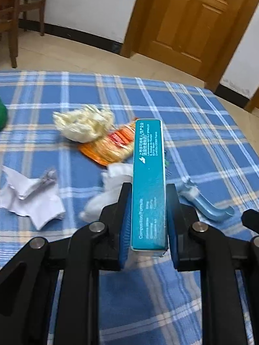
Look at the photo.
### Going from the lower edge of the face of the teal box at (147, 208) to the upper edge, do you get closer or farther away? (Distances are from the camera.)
farther away

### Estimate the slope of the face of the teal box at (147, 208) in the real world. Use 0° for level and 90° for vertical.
20 degrees

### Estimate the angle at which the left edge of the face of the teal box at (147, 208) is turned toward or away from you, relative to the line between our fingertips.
3 degrees away

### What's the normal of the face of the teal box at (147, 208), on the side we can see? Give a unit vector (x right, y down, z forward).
(-0.13, -0.48, -0.87)

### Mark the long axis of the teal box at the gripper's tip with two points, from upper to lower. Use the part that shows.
(149, 119) and (148, 255)

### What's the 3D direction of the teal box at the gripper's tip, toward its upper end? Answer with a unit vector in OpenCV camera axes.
(0.05, -0.89, 0.45)

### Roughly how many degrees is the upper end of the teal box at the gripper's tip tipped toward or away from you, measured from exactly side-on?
26 degrees away

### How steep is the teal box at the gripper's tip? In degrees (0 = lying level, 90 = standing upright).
8 degrees

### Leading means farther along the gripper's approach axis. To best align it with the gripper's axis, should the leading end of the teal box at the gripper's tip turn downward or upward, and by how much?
turn it 38 degrees down

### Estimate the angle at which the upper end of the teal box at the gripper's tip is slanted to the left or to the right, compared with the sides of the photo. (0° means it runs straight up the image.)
0 degrees

